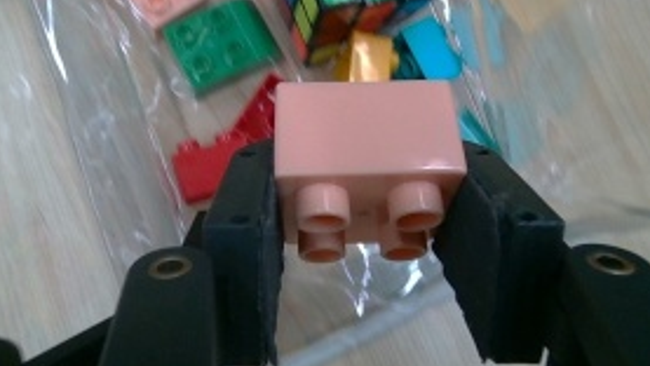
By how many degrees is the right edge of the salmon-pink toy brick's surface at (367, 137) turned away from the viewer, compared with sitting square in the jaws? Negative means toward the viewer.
1
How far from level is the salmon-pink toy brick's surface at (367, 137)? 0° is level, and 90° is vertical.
22 deg.
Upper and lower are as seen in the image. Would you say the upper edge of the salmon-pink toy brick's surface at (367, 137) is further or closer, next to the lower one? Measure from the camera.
Further.
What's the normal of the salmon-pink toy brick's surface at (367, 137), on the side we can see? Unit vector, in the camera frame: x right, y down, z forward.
x=0.03, y=-0.44, z=-0.90
